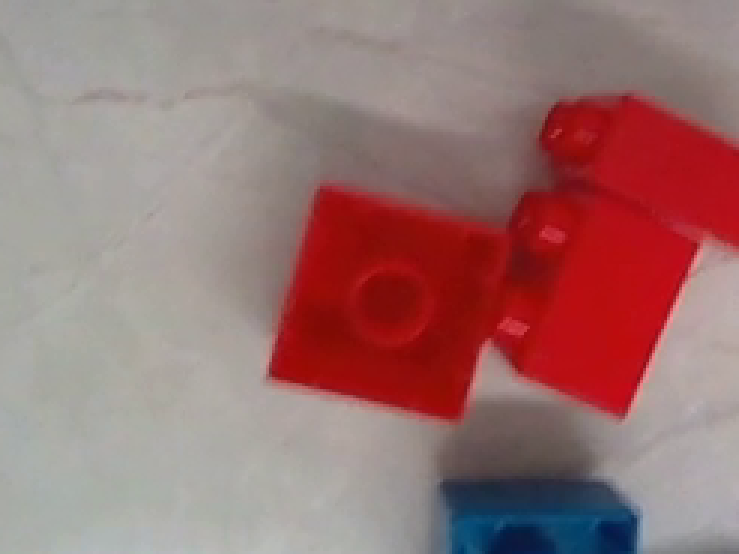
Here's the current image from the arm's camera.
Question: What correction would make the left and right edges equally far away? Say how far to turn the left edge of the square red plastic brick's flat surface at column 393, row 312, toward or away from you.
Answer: turn it away from me by 5°

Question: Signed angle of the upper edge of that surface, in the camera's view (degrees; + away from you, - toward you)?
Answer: -6

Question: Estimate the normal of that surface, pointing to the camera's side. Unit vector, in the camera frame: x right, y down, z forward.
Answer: [0.07, 0.08, -0.99]

